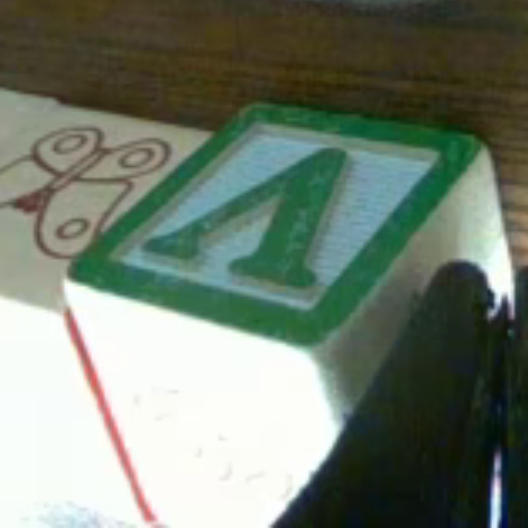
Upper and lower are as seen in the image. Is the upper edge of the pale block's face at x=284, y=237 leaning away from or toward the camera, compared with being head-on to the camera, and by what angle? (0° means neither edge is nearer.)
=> 52 degrees away
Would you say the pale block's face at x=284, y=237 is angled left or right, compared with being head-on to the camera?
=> Left
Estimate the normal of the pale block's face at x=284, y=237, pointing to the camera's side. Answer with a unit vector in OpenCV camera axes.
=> [-0.22, -0.76, -0.61]
